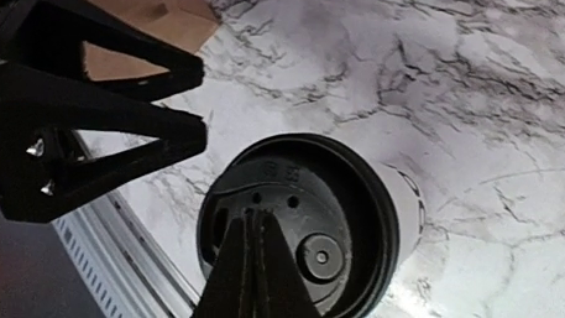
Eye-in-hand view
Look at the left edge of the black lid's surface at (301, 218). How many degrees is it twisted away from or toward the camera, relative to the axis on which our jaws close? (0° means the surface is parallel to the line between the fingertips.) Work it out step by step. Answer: Normal (right, down, forward): (-0.55, 0.04, -0.83)
Line between the fingertips: (1.00, -0.02, 0.07)
Result: 38 degrees away
